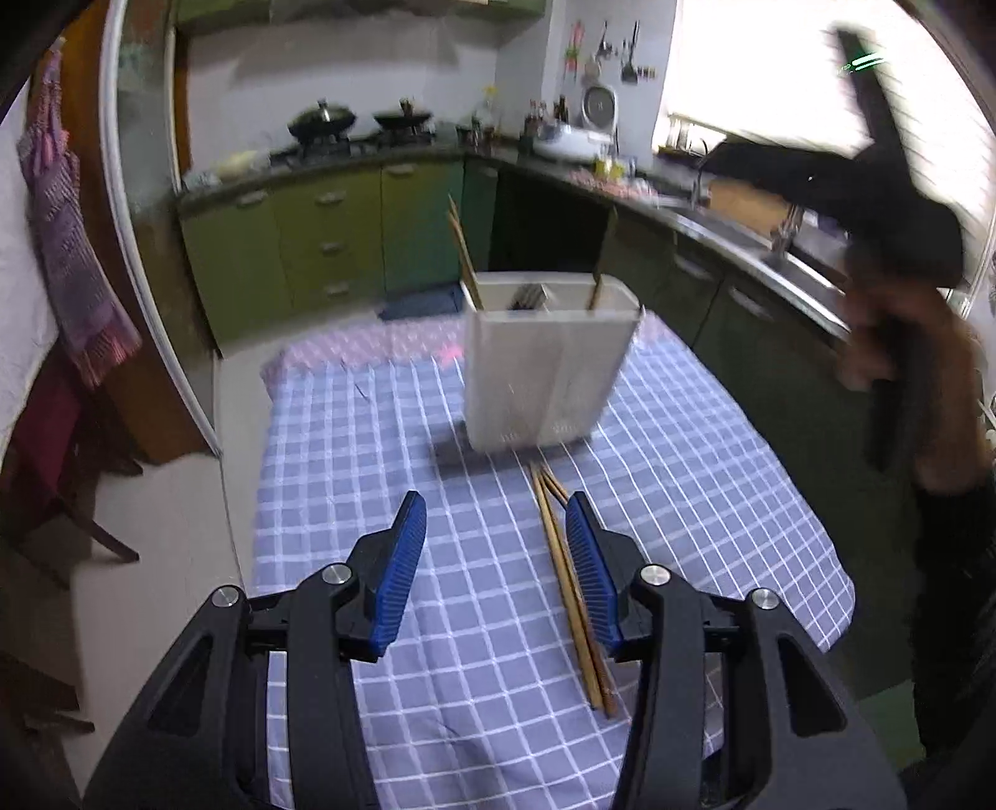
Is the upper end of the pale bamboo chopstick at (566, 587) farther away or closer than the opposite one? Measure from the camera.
Farther away
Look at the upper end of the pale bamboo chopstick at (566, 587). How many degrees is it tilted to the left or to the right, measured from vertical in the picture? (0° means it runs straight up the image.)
To the left by 15°
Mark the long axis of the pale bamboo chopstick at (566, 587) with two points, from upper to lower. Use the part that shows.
(531, 464) and (598, 709)
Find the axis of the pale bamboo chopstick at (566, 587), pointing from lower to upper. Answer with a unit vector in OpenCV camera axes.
(-0.18, -0.70, 0.69)
